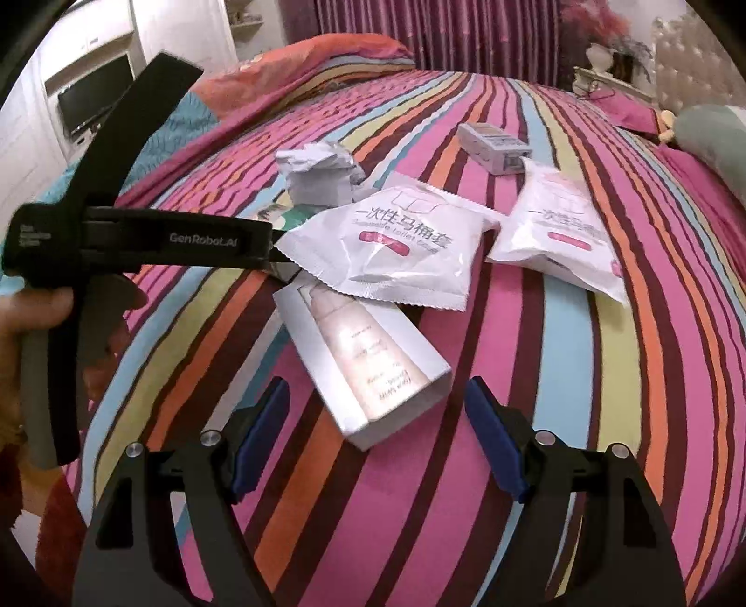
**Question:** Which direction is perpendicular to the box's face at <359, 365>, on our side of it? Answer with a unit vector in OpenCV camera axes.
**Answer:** x=-0.14, y=-0.65, z=-0.75

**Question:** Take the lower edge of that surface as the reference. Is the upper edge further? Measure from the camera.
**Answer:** Yes.

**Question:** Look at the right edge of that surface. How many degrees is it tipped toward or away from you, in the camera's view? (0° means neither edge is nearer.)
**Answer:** Toward me by 12 degrees.

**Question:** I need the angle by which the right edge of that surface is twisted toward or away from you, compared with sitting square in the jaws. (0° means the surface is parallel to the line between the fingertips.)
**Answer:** Toward me by 7 degrees.

